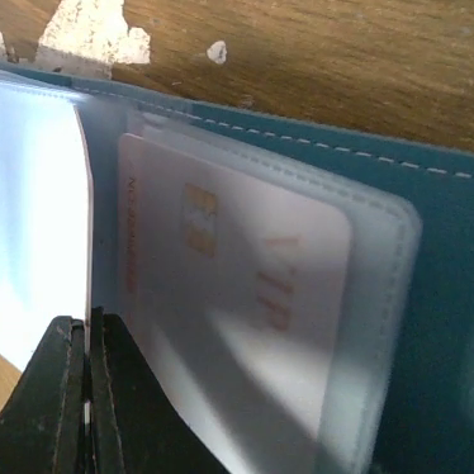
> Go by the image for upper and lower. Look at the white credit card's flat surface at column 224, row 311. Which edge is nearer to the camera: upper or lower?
upper
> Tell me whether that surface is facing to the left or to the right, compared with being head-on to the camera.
left
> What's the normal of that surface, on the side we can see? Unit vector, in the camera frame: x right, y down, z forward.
[-0.60, 0.24, -0.76]
